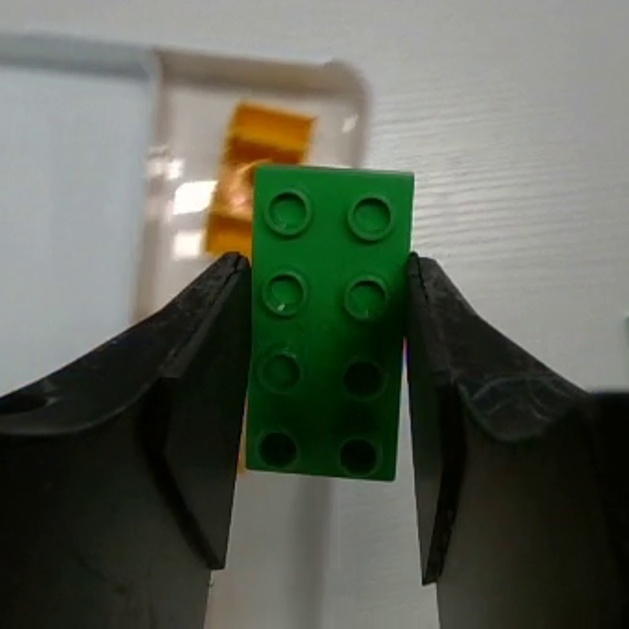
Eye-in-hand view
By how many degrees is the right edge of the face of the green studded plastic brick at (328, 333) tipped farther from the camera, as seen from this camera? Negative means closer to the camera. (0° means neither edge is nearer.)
-1
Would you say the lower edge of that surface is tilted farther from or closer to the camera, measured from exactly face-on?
farther
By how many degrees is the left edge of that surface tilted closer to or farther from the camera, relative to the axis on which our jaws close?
closer by 2°
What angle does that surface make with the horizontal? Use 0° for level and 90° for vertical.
12°
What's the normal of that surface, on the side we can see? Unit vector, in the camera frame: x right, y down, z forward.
x=-0.04, y=0.22, z=-0.98
